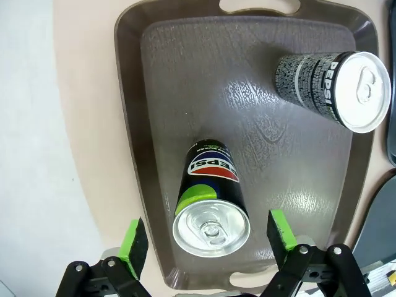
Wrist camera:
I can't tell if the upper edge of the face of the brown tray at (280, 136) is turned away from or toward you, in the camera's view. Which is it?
toward
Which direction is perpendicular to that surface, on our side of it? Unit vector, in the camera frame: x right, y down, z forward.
[0.01, 0.36, -0.93]
